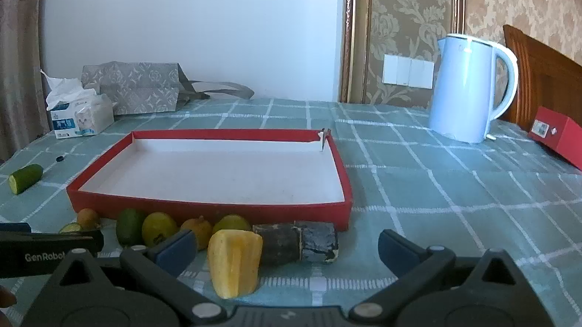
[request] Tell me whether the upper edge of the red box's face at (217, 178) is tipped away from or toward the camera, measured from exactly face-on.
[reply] away
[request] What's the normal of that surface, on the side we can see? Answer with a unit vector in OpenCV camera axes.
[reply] (0.04, -0.89, -0.46)
